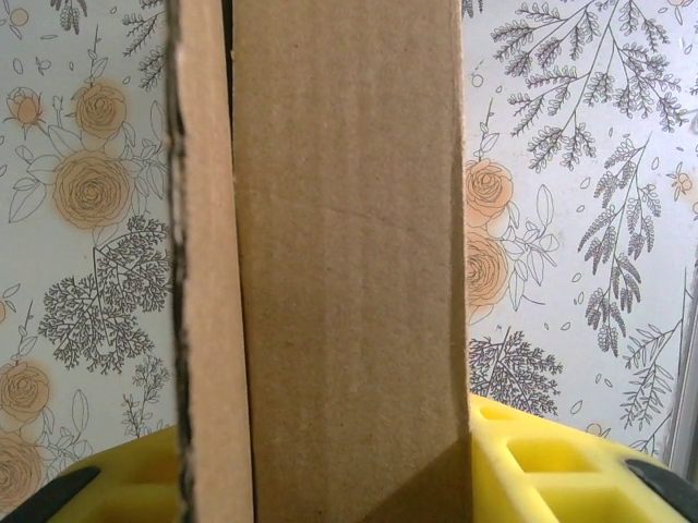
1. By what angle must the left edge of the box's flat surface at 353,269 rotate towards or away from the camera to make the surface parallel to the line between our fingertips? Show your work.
Normal (right, down, forward): (0.05, 0.02, -1.00)
Line between the fingertips: (1.00, -0.02, -0.02)
Result: Turn it away from the camera by 4°.
